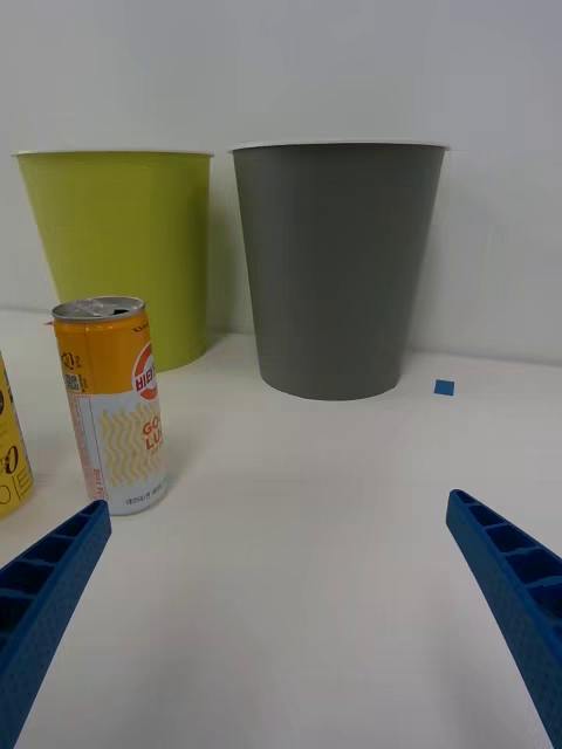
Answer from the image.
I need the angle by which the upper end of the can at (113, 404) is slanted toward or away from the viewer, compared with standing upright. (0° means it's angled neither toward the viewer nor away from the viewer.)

0 degrees

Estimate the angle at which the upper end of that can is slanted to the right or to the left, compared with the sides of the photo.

11 degrees left

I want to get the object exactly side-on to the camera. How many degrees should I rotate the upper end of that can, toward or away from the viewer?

Turn it 26 degrees away from the viewer

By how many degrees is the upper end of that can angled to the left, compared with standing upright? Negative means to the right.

1

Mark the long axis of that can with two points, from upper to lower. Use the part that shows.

(93, 297) and (133, 512)

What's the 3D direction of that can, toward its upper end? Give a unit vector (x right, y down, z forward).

[-0.02, -0.92, -0.39]

